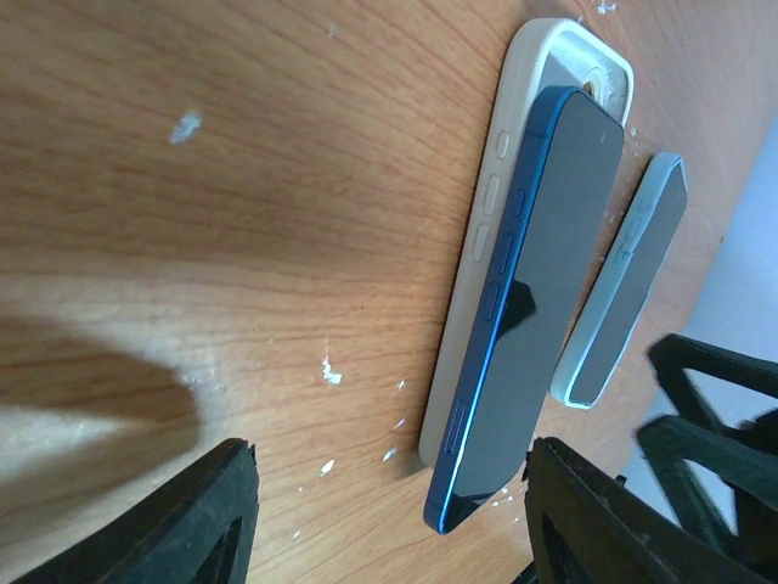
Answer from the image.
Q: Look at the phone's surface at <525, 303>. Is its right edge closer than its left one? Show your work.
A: Normal (right, down, forward): (0.74, 0.31, -0.60)
Result: No
